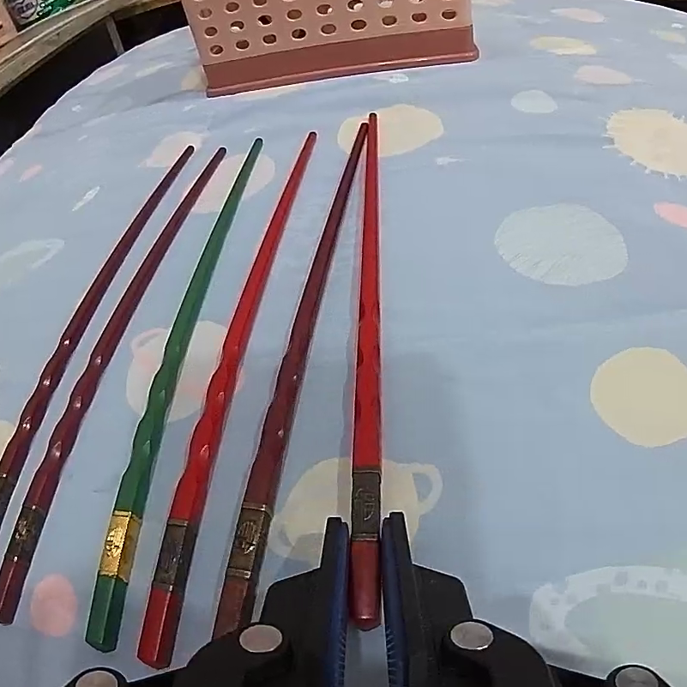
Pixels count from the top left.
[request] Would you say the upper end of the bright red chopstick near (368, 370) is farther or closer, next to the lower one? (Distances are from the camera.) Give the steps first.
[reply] Ends: upper (372, 113); lower (364, 629)
Axis, lower to upper (right, down, forward): [0.04, -0.77, 0.64]
Result: Farther
